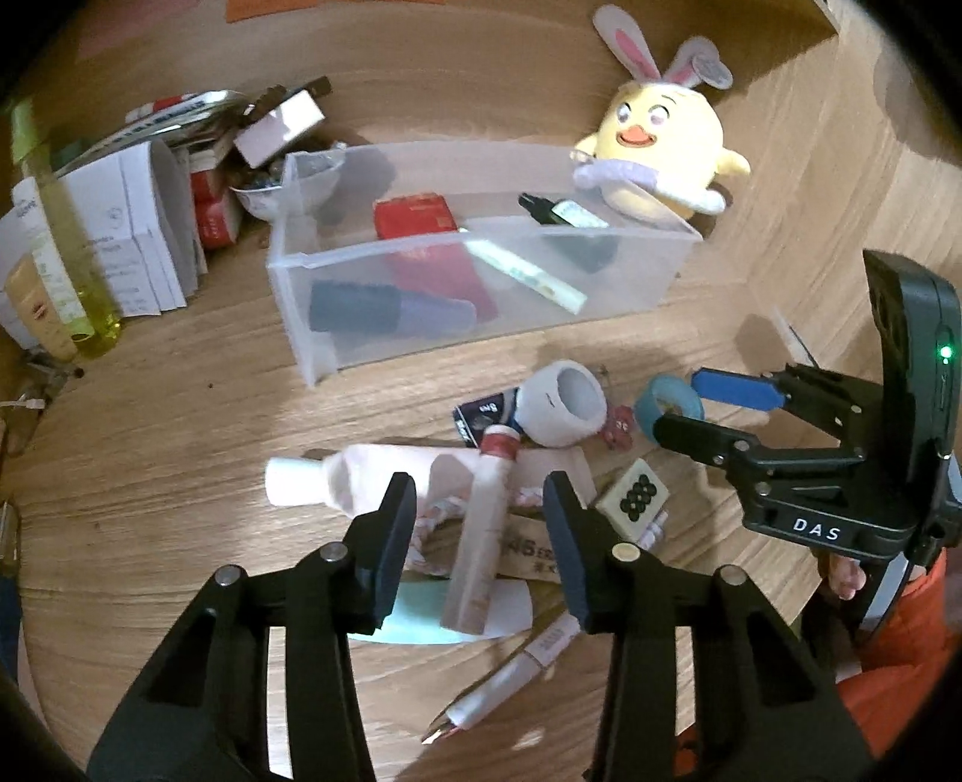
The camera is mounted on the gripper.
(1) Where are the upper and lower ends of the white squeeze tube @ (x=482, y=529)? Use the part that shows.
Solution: (x=502, y=425) and (x=461, y=632)
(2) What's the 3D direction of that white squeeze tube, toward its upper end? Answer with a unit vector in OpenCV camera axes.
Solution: (0.18, -0.74, 0.64)
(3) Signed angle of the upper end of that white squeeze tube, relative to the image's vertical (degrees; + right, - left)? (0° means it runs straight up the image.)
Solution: 11
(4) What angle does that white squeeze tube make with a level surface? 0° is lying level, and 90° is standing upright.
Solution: 3°
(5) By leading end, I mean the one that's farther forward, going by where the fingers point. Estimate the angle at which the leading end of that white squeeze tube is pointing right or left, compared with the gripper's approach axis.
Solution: 13° right
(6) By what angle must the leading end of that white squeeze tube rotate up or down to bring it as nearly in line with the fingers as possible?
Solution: Turn it 34° down
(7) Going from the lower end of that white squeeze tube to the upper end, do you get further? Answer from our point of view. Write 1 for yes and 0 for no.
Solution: 1
